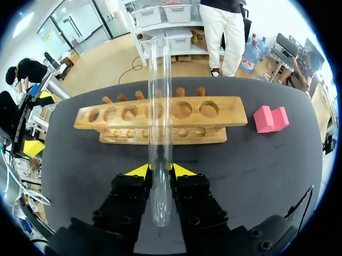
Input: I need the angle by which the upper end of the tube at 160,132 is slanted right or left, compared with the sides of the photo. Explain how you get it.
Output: Ends: upper 160,37; lower 162,226
Result: 1° left
